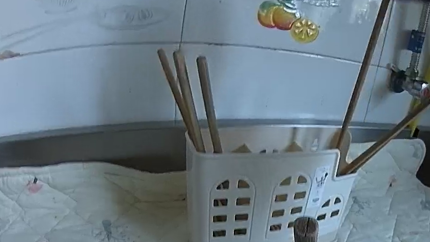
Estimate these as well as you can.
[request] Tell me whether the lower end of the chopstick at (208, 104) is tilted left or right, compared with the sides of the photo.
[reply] right
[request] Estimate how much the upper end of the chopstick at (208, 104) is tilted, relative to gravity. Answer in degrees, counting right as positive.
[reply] -12
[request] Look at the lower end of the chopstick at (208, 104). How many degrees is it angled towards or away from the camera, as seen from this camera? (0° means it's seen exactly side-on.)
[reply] away by 43°
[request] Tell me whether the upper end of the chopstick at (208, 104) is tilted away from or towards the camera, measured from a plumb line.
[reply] towards
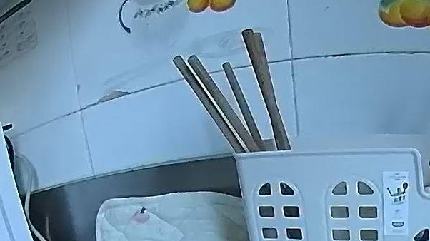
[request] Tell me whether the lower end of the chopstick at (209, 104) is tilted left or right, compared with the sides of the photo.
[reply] right
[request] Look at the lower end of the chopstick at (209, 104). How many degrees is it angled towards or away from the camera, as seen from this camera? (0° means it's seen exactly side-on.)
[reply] away by 12°
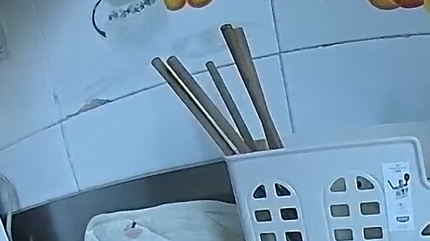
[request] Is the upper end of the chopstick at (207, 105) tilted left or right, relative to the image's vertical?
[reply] left
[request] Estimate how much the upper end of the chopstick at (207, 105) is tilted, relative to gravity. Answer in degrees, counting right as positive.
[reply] -24
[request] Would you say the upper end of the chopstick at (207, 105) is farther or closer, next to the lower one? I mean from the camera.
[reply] closer
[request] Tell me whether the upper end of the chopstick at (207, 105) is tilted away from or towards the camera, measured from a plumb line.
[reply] towards
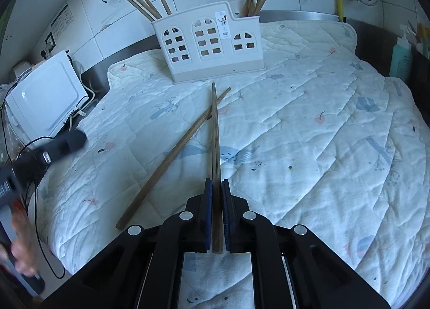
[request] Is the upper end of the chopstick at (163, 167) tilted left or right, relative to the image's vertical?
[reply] right
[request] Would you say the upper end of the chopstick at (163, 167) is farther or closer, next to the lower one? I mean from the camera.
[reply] farther
